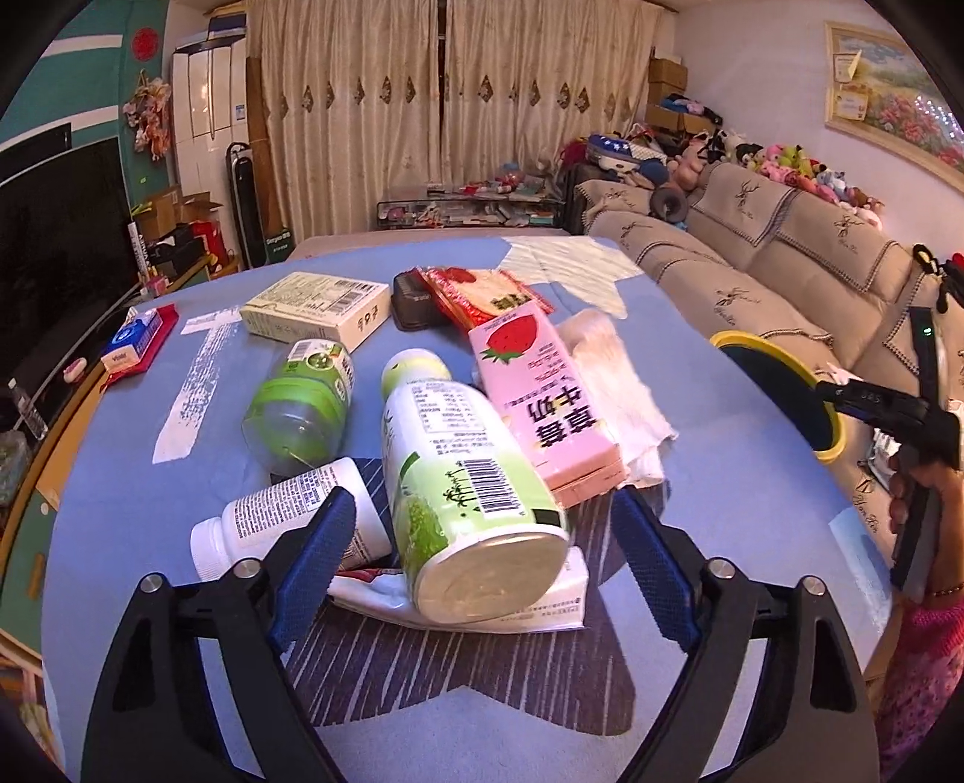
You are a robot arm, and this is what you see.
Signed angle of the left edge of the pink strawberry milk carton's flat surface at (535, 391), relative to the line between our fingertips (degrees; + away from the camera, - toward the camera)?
26

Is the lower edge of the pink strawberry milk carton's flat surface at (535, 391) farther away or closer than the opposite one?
closer

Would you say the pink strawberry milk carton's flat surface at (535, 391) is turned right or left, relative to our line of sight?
left

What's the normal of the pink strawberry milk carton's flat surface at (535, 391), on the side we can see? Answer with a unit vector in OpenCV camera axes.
[-0.42, -0.57, -0.71]

